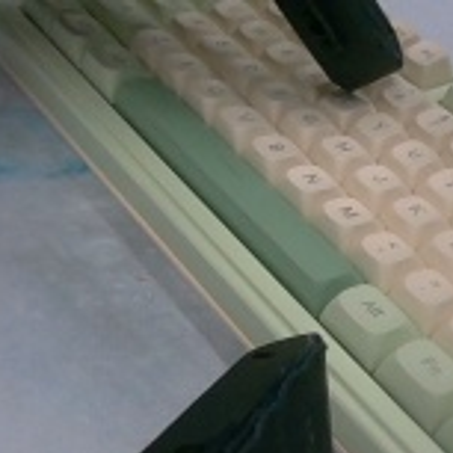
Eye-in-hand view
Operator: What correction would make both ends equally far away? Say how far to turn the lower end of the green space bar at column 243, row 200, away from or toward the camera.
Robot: turn it away from the camera by 47 deg
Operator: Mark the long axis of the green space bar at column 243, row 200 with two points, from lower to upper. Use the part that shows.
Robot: column 342, row 299 and column 126, row 83
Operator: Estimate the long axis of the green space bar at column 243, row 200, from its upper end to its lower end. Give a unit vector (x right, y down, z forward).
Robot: [0.48, 0.53, -0.70]
